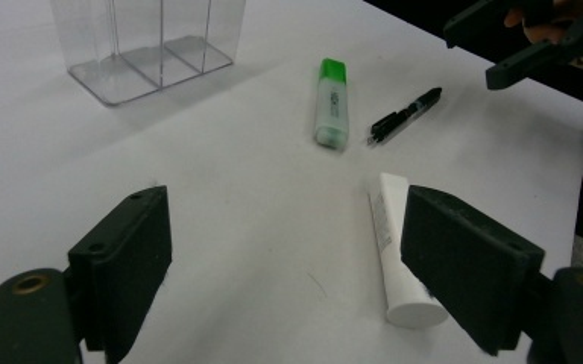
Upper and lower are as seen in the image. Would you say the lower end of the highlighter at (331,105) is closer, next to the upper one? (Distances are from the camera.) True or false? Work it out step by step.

Ends: lower (332,149); upper (330,58)
Axis, upper to lower (right, down, forward): [-0.07, 0.71, -0.70]
Result: true

